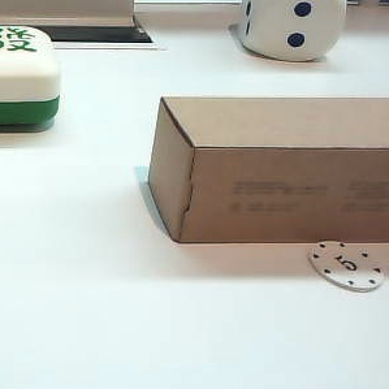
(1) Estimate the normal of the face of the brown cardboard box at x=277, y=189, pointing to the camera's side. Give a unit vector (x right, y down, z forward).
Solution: [0.31, 0.56, -0.77]
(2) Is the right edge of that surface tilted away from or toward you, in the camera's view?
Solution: away
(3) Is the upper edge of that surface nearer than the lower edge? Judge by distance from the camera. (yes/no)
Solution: yes
